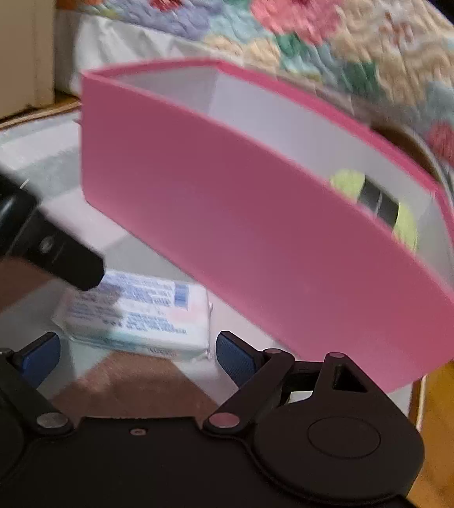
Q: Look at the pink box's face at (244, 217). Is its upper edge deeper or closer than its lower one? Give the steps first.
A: Normal (right, down, forward): [-0.48, 0.54, -0.70]
Result: closer
